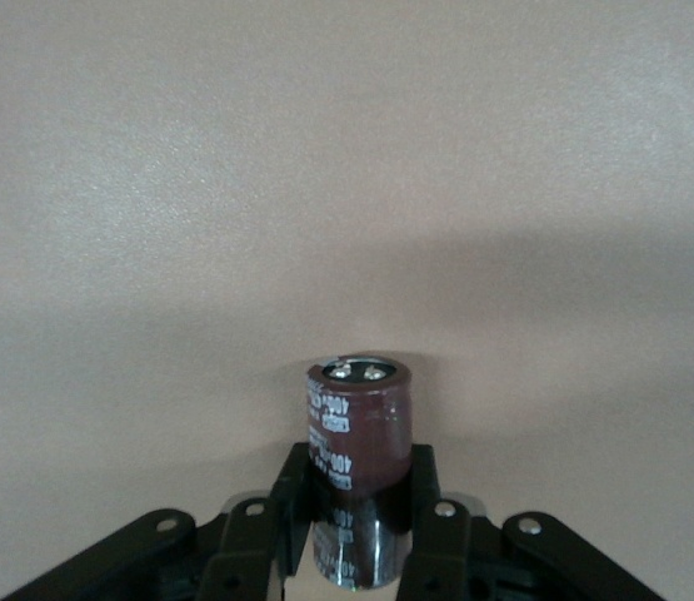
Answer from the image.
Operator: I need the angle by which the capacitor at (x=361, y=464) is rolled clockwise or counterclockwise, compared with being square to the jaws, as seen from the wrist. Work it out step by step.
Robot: Ends: lower (x=366, y=588); upper (x=356, y=355)
Axis, upper to lower (right, down, forward): x=0.04, y=0.99, z=0.11
Fingers: x=0.09, y=-0.08, z=0.99
Result: 1° counterclockwise.
